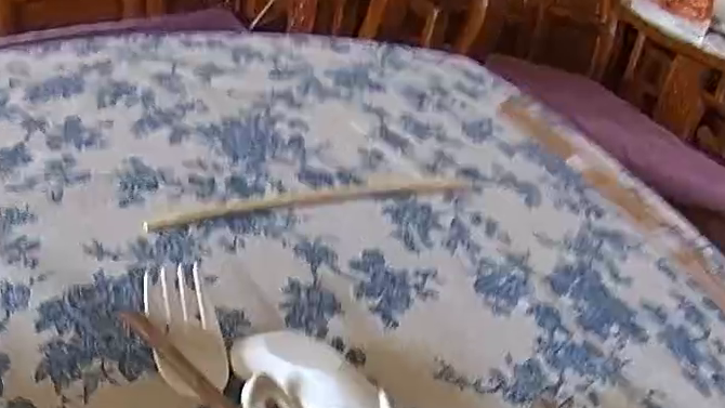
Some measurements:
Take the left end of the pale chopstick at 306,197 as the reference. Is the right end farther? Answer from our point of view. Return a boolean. True
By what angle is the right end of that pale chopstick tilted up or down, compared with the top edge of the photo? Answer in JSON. {"direction": "up", "degrees": 7}
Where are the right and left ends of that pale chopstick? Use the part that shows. 471,184 and 143,226
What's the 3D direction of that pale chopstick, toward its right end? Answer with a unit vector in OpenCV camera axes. x=0.77, y=-0.10, z=0.63
